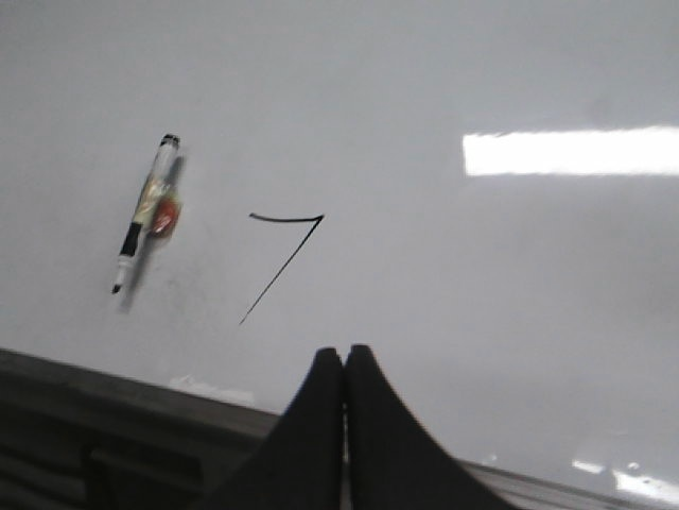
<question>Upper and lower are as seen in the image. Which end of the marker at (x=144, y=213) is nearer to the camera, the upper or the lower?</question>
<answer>lower</answer>
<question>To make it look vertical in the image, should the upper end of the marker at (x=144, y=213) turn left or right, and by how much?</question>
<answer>turn it 20 deg left</answer>
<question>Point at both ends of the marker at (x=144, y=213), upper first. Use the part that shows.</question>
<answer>(x=173, y=134) and (x=113, y=293)</answer>
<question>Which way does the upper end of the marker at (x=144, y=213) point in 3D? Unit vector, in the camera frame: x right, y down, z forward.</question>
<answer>(0.25, -0.94, 0.22)</answer>
